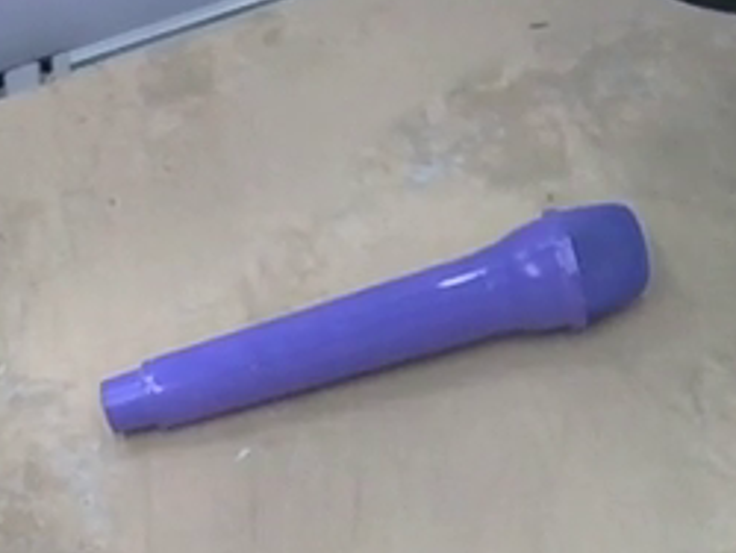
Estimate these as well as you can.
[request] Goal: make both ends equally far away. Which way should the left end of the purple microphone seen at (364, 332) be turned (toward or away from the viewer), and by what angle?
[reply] Turn it 3 degrees toward the viewer
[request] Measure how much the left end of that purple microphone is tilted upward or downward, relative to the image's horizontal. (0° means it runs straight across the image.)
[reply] 17 degrees down
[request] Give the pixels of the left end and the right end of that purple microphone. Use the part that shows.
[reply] (104, 409) and (646, 248)
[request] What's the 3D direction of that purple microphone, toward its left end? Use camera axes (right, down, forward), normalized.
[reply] (-0.96, 0.28, 0.03)
